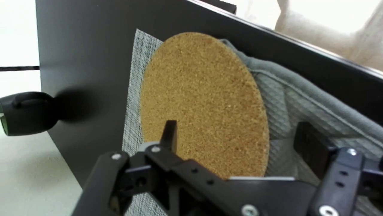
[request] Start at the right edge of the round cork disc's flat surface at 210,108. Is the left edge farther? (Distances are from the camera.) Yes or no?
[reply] Yes
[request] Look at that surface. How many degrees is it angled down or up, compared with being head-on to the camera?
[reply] Down by 13°
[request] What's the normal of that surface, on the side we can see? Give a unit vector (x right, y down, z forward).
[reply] [-0.75, 0.16, -0.65]
